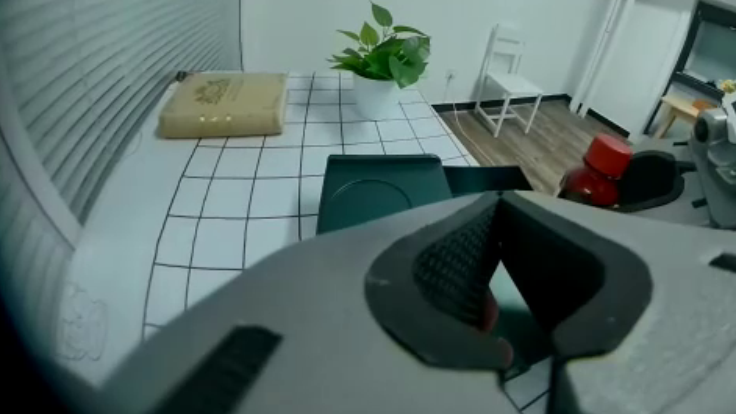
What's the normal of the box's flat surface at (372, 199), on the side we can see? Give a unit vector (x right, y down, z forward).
[-0.01, -0.58, -0.82]

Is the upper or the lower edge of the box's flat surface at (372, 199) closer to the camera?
lower

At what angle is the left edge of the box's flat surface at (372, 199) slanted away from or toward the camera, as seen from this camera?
0 deg

